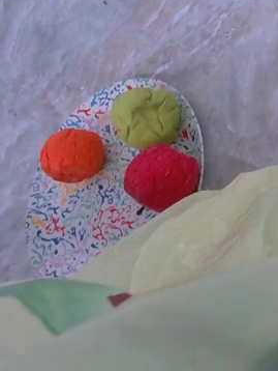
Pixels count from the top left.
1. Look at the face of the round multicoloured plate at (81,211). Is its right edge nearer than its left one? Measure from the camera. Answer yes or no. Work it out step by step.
Normal (right, down, forward): x=-0.69, y=-0.20, z=-0.69
Result: Yes.
